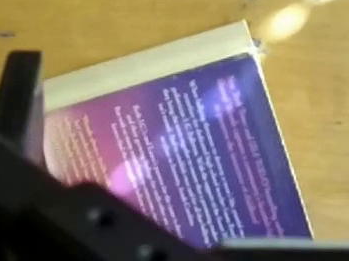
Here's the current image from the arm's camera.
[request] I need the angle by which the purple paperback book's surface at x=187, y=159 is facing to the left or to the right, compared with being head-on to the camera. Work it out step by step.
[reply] Normal (right, down, forward): x=0.01, y=0.38, z=-0.93
Result: 2° right
